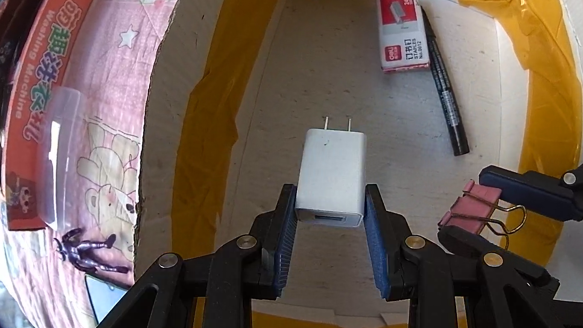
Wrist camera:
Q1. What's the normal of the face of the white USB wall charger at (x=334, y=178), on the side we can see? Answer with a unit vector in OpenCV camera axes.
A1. x=-0.16, y=-0.40, z=-0.90

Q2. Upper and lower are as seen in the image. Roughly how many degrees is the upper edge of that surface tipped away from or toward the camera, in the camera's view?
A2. Away by 21 degrees

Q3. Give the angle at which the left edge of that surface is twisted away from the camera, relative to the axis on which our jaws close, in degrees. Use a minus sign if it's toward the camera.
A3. 3

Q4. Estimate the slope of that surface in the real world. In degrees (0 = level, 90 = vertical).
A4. 23 degrees

